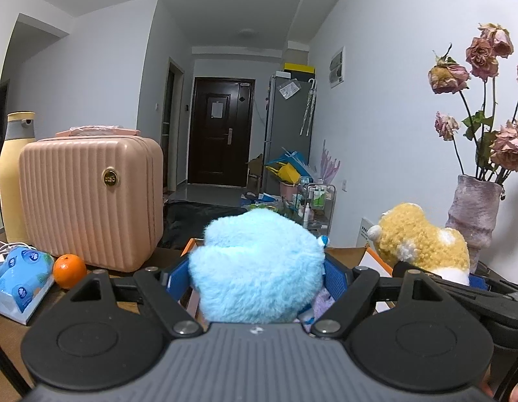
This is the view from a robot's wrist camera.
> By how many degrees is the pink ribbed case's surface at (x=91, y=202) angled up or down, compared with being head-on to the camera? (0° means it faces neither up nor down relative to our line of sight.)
18 degrees down
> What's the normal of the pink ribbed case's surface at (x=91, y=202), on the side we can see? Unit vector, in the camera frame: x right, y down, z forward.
(0.08, 0.26, -0.96)
